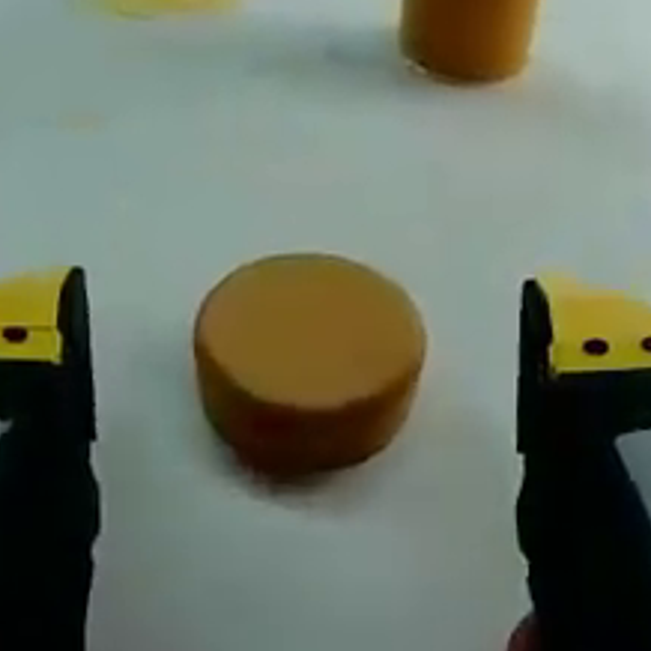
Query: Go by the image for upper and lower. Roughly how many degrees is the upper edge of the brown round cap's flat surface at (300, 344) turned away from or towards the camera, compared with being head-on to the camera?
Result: away from the camera by 37 deg
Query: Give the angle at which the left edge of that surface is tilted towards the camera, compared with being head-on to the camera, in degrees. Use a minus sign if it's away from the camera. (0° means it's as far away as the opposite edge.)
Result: 3
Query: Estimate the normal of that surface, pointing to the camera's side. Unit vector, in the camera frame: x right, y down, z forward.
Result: [0.07, -0.63, -0.77]
